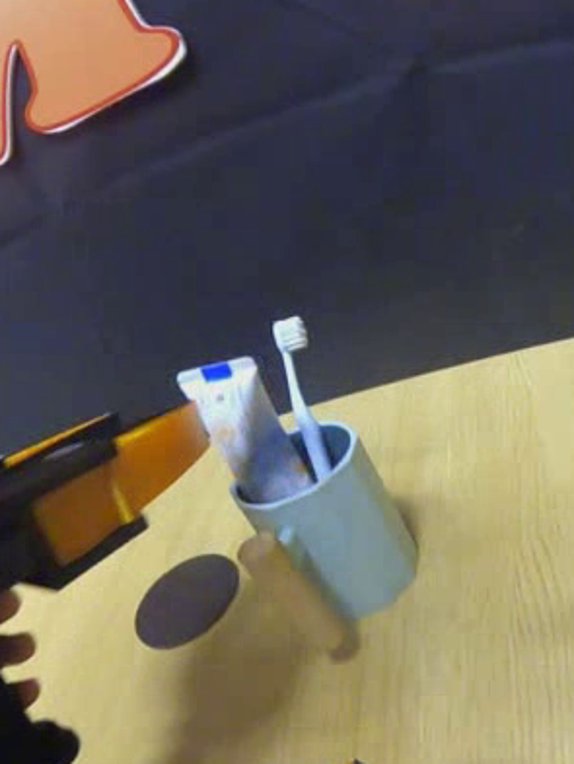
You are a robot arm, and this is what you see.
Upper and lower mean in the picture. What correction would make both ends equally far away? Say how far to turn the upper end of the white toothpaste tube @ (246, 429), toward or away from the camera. turn it 24 deg away from the camera
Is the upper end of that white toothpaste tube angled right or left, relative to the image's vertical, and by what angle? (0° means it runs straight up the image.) 28 deg left
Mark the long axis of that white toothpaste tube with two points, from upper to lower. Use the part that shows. (210, 358) and (285, 499)
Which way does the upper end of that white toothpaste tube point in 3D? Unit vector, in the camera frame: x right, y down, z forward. (-0.36, -0.86, -0.35)
